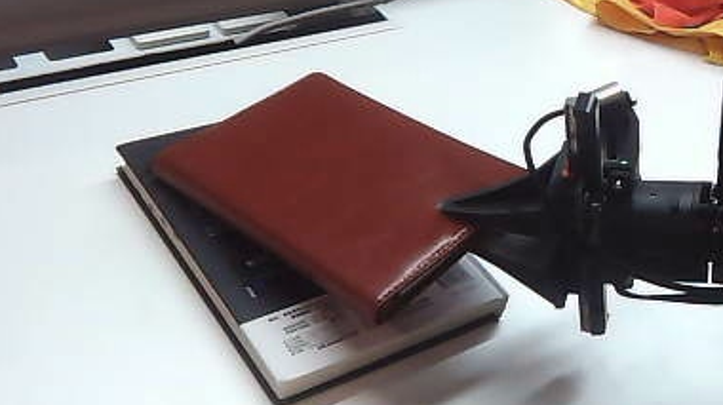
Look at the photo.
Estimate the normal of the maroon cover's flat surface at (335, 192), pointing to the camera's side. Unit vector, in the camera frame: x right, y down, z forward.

[-0.08, -0.78, -0.62]

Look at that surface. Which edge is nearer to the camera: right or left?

The right edge.

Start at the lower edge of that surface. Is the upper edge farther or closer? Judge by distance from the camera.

Farther.

